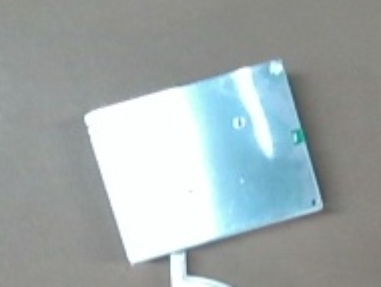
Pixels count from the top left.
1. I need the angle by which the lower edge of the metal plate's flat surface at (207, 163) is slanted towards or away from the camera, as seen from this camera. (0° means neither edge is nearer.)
2° towards
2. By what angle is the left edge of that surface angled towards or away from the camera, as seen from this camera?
4° away
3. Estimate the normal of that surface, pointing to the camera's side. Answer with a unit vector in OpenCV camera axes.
[-0.09, -0.05, -0.99]
